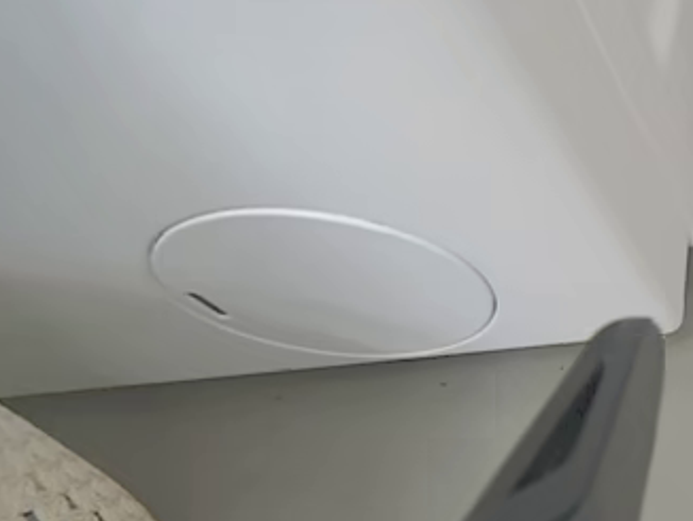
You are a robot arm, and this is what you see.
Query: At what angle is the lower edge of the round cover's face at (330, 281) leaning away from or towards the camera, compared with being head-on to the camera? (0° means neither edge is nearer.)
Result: 64° away
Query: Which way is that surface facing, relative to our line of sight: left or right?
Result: left
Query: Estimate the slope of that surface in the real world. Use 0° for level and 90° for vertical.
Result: 89°
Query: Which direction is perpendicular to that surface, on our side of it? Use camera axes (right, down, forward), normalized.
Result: (-0.19, 0.87, -0.45)
